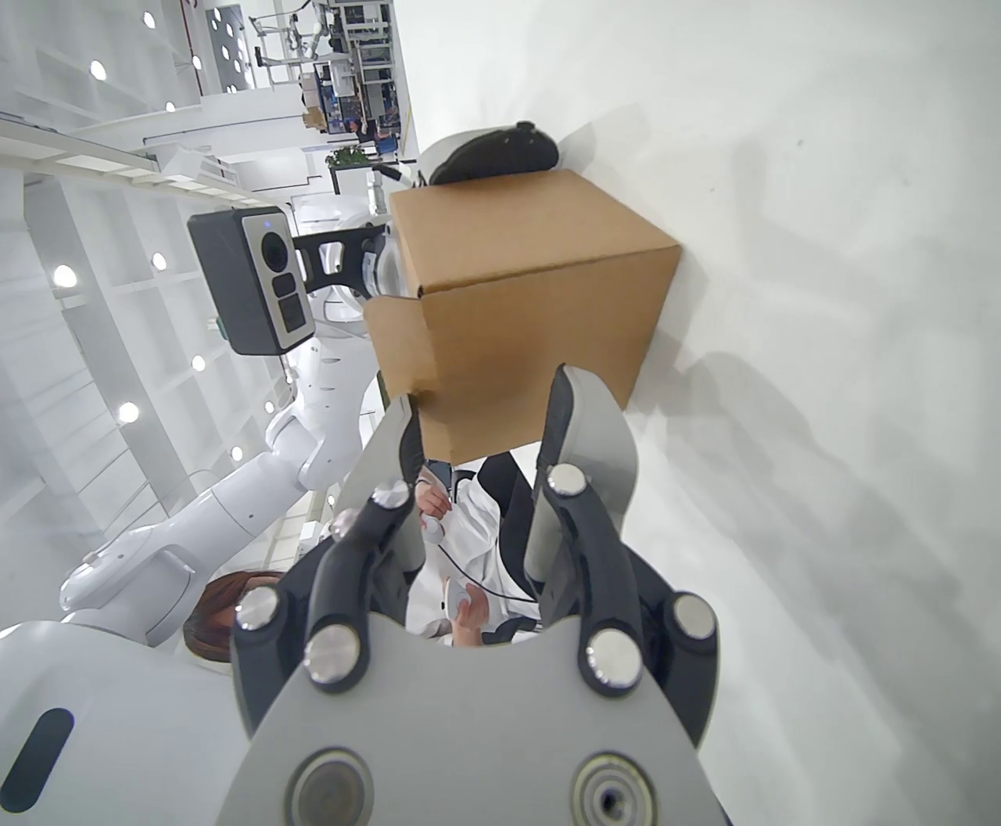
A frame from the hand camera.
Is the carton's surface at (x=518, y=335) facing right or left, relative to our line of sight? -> right
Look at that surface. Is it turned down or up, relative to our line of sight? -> down
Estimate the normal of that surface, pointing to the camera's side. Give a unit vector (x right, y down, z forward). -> (0.26, 0.71, -0.66)
